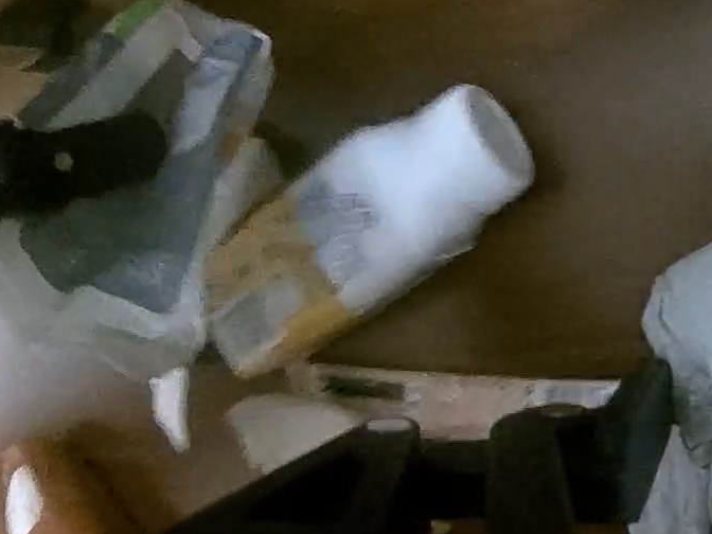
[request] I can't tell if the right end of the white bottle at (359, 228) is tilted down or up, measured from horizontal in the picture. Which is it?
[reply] Up
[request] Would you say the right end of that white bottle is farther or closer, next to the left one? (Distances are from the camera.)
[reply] Closer
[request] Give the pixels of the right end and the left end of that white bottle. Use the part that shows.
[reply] (517, 123) and (208, 339)
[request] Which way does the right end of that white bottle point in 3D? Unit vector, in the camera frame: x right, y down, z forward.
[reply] (0.75, -0.49, -0.43)
